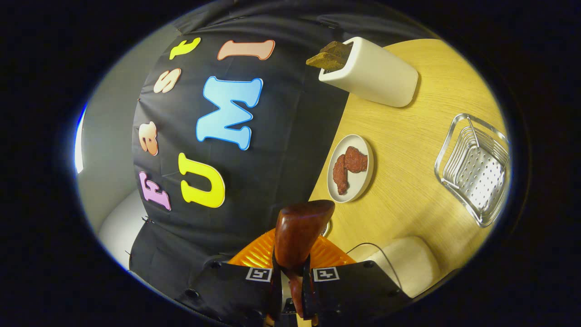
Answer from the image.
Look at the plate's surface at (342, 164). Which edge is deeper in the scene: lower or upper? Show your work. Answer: Normal (right, down, forward): x=-0.96, y=-0.19, z=-0.22
Result: the upper edge
